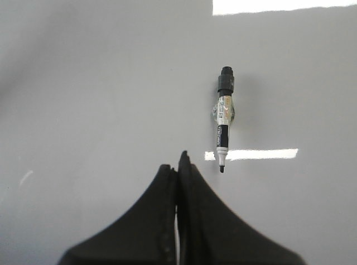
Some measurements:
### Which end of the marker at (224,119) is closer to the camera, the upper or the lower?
lower

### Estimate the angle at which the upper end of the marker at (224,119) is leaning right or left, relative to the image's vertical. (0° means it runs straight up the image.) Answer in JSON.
{"direction": "right", "degrees": 4}

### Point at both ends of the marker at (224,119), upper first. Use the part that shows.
(227,66) and (221,172)

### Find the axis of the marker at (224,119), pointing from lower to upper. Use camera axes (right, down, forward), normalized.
(0.10, -0.98, 0.20)

